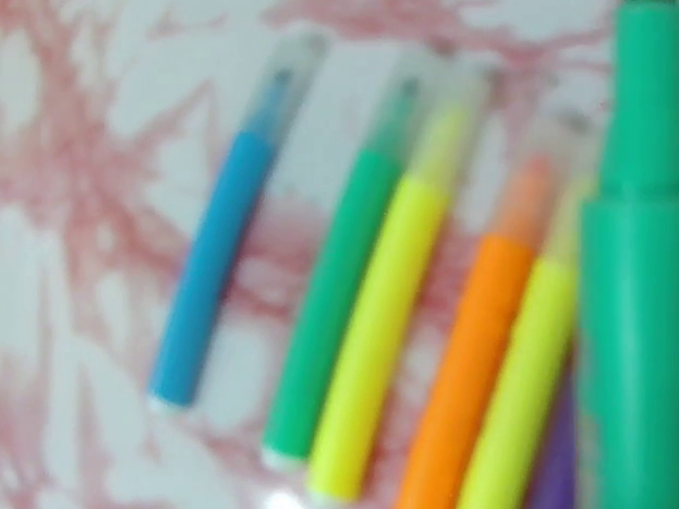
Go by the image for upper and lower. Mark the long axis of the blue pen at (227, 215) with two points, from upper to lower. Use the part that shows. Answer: (311, 30) and (165, 406)
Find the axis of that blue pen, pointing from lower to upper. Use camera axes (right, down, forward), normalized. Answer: (0.36, -0.93, 0.12)
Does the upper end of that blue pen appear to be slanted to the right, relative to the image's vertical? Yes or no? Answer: Yes.
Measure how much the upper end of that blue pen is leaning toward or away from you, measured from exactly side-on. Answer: Away by 7 degrees.
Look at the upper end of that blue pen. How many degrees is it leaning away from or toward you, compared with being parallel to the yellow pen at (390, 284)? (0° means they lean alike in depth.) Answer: Away by 1 degree.
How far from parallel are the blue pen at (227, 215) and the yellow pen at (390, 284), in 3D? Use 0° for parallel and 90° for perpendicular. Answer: 1 degree.
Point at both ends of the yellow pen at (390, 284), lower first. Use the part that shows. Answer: (325, 501) and (473, 69)
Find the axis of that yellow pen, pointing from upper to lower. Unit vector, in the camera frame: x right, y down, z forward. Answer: (-0.36, 0.93, -0.11)
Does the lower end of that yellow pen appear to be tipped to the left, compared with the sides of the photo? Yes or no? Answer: Yes.
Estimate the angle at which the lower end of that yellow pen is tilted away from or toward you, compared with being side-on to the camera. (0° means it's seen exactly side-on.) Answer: Toward by 6 degrees.
